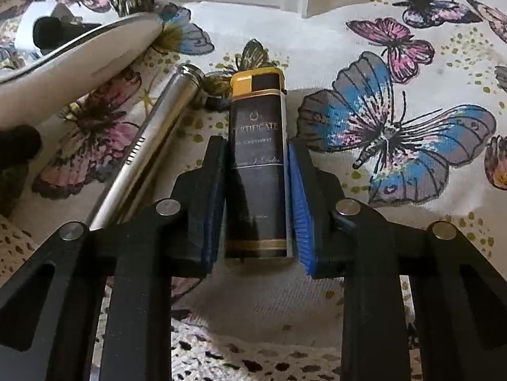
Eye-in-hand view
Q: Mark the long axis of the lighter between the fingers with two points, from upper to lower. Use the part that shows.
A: (255, 67) and (257, 258)
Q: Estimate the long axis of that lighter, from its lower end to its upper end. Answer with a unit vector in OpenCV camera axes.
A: x=-0.01, y=-0.96, z=0.28
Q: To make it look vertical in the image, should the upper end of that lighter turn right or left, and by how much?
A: Turn it right by 1 degree
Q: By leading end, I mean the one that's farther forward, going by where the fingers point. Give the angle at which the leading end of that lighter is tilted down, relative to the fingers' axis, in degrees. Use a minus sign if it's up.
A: -37
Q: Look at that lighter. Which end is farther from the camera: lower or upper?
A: The upper end
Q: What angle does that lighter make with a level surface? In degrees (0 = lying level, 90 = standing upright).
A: 5 degrees
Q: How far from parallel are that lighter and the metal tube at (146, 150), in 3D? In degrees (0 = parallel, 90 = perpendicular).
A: 20 degrees
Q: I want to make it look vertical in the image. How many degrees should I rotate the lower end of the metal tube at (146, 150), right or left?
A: Turn it right by 29 degrees
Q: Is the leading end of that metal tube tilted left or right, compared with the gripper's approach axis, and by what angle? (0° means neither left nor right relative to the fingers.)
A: Right by 22 degrees
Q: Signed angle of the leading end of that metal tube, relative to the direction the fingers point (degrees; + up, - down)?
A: 33
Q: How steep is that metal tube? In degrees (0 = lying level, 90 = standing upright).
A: 1 degree
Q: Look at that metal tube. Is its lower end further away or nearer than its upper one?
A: Nearer
